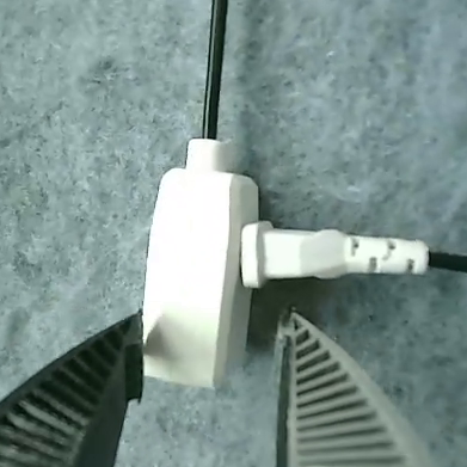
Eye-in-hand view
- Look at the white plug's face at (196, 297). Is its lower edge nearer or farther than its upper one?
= Farther
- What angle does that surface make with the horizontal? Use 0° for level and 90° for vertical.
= 10 deg
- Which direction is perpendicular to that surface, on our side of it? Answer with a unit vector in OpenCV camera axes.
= x=-0.05, y=0.08, z=-1.00
